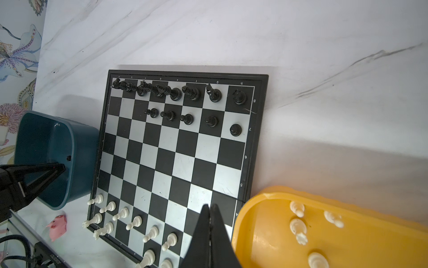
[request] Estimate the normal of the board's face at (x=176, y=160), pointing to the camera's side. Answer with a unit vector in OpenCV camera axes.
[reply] (-0.35, -0.01, -0.94)
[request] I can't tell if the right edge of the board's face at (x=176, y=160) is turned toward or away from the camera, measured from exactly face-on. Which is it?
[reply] toward
